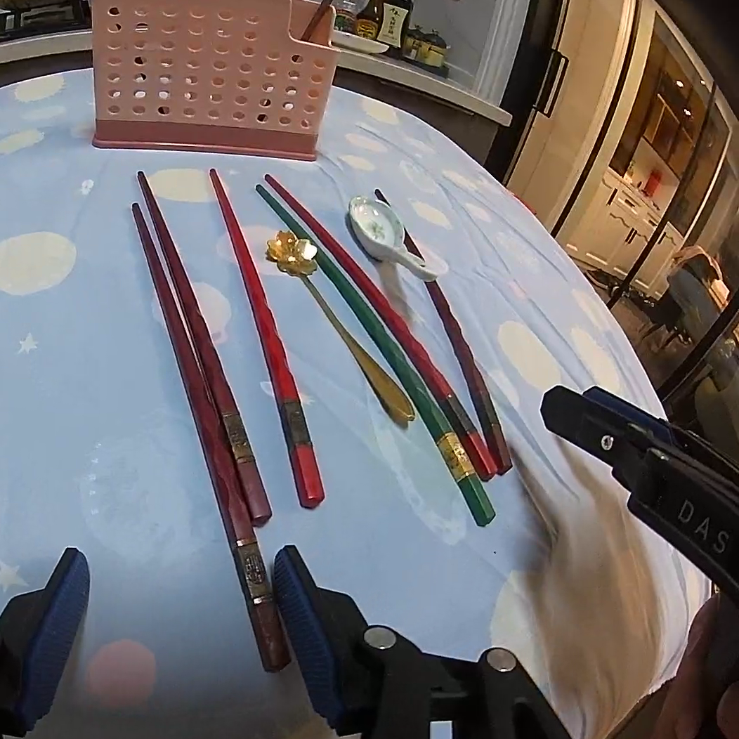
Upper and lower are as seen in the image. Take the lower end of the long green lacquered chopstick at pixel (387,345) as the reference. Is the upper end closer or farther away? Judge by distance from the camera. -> farther away
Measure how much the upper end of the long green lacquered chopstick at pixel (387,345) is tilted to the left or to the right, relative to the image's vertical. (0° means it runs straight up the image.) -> 34° left
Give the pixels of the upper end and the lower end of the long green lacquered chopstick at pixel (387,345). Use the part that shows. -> (257,186) and (488,523)
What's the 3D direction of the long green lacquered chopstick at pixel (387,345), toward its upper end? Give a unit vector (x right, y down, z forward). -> x=-0.48, y=-0.75, z=0.44
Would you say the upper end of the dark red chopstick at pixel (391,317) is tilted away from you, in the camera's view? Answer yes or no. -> yes
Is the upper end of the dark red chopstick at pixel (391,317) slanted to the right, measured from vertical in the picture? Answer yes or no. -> no
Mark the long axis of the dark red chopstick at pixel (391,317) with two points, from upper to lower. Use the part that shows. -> (265,175) and (491,478)
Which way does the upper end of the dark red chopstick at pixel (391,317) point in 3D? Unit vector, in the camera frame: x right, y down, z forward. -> x=-0.48, y=-0.76, z=0.44
